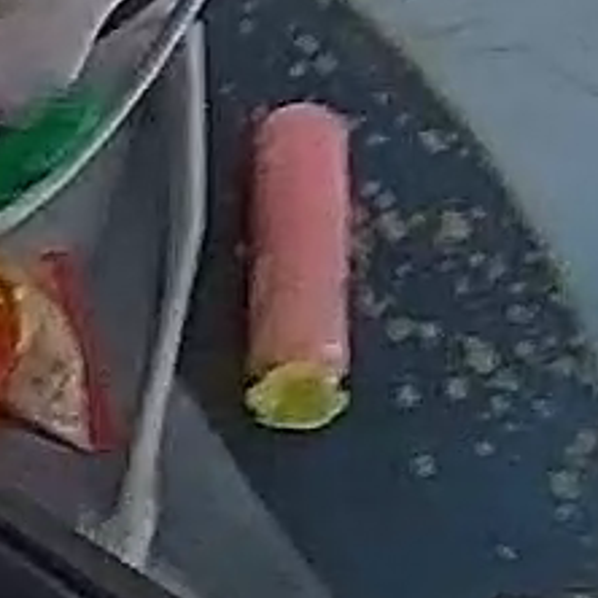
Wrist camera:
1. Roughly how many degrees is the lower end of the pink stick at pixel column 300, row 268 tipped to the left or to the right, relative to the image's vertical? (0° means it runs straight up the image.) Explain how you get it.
Ends: lower column 292, row 432; upper column 303, row 103
Result: To the left by 2 degrees
